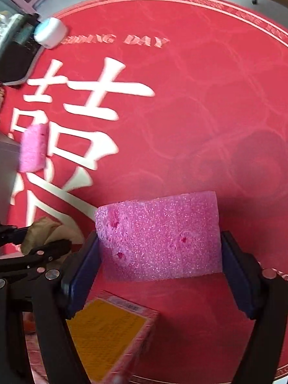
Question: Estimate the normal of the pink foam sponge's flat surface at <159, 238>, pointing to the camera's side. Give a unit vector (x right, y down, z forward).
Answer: x=-0.19, y=0.00, z=-0.98

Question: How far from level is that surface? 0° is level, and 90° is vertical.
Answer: 11 degrees

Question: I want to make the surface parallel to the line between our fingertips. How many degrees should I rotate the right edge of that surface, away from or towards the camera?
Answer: turn it 6 degrees away from the camera

